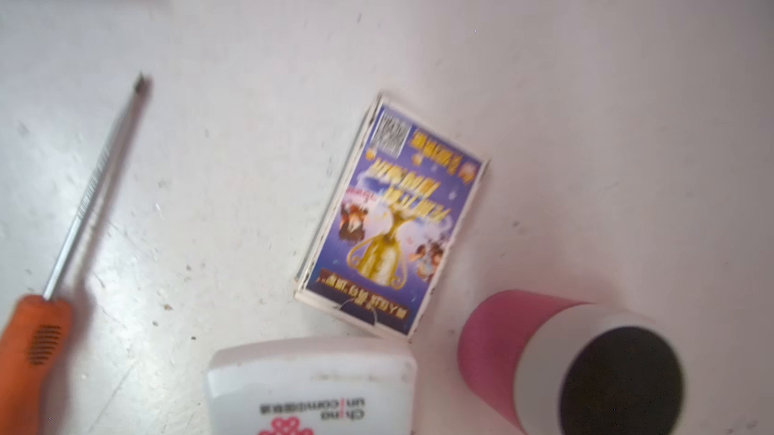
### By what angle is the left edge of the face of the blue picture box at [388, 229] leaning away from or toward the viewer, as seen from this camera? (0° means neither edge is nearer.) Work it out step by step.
Normal (right, down, forward): x=0.33, y=-0.07, z=-0.94
Result: Toward by 19°.

